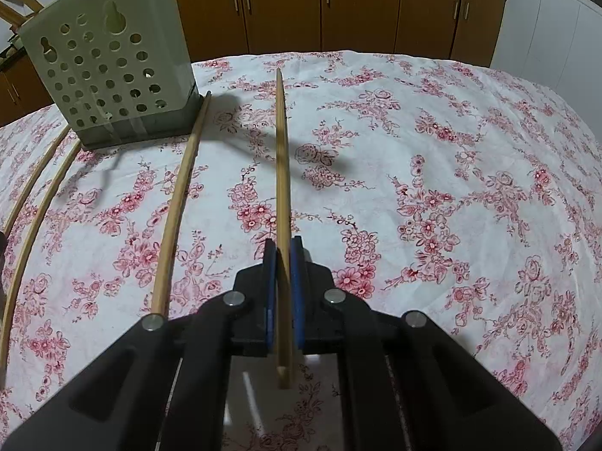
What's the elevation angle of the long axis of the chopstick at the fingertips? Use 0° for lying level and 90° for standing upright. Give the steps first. Ends: upper <280, 68>; lower <285, 388>
Axis, lower to upper (right, down, forward): [-0.06, -0.83, 0.55]
Up: [0.00, -0.52, -0.85]
Result: 2 deg
